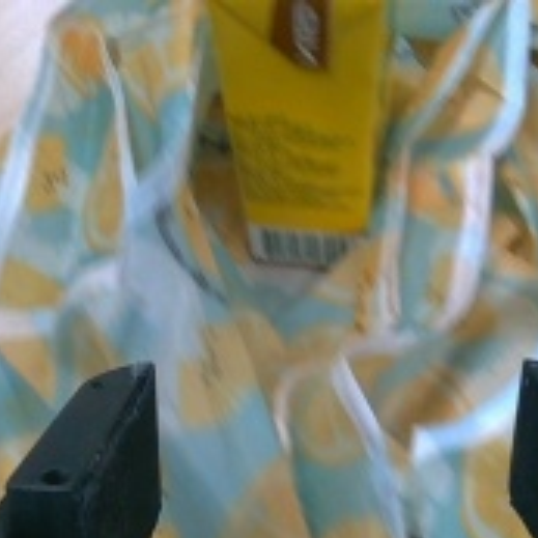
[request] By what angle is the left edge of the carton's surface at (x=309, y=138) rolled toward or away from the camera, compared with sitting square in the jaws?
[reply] away by 9°
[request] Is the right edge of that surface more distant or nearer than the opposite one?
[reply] nearer
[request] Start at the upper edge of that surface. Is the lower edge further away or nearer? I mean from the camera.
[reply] further away
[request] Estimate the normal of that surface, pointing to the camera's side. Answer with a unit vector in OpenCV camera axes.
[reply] [-0.16, 0.82, -0.54]
